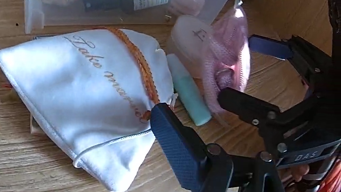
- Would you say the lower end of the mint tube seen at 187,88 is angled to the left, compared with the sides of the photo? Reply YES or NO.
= NO
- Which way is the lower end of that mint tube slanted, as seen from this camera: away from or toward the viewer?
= toward the viewer
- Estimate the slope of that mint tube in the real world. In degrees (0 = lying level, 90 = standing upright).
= 2°
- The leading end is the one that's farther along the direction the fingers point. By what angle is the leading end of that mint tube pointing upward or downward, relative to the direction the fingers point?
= 36° upward
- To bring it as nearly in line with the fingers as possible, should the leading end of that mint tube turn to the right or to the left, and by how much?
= turn it 15° to the right
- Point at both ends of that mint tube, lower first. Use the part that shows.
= 203,124 and 168,53
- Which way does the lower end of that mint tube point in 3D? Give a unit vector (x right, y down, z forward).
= [0.43, 0.87, -0.25]
